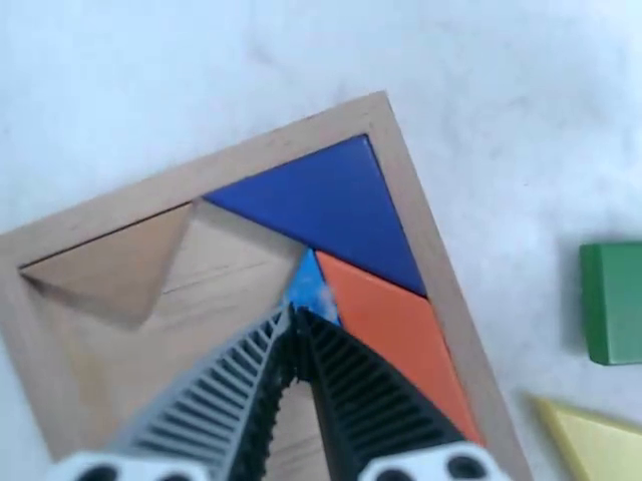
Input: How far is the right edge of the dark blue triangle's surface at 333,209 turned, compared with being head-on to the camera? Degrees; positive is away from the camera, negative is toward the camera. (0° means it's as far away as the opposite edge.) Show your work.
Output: Normal (right, down, forward): [0.06, -0.01, -1.00]
Result: 5
